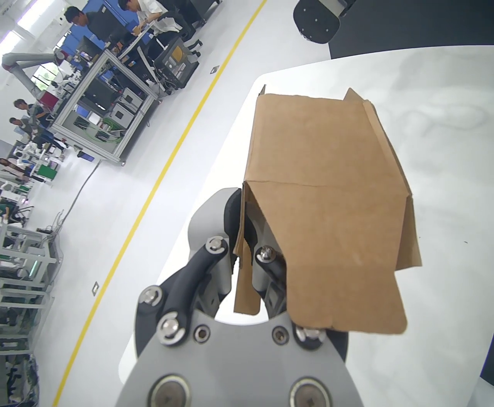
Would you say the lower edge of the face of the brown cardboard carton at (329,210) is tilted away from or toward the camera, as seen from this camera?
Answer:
toward
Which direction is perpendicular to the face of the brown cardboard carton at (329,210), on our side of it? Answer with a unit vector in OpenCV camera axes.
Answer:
(-0.01, -0.51, -0.86)
